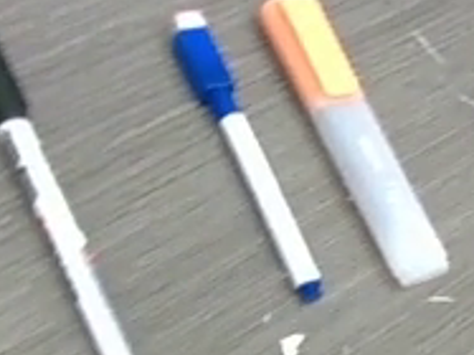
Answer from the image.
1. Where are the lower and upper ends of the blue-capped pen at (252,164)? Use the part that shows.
(319,297) and (177,14)
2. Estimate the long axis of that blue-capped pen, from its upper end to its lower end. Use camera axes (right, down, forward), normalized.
[0.38, 0.84, -0.38]
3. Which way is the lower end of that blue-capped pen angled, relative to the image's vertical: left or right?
right
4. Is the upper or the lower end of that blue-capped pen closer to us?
lower
